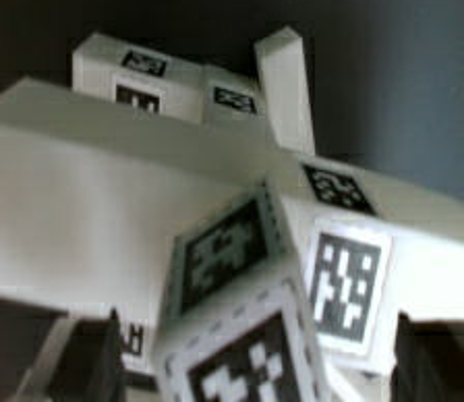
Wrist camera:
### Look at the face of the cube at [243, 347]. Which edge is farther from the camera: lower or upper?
the lower edge

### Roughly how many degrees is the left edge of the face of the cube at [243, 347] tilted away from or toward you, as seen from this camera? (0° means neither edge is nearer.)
toward me by 4 degrees

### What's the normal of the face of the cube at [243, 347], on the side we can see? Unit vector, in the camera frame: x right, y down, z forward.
(0.02, 0.33, -0.94)

